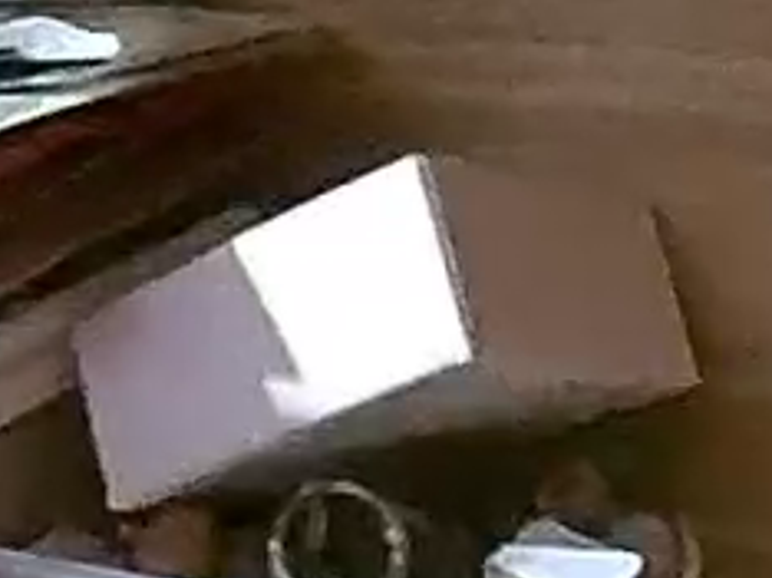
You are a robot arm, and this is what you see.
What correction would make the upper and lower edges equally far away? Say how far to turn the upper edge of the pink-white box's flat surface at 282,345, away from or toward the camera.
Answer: 0 degrees
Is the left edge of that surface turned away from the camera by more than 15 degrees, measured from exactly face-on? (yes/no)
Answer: yes
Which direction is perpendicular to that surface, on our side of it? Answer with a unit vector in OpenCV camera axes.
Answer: [-0.57, -0.03, -0.82]
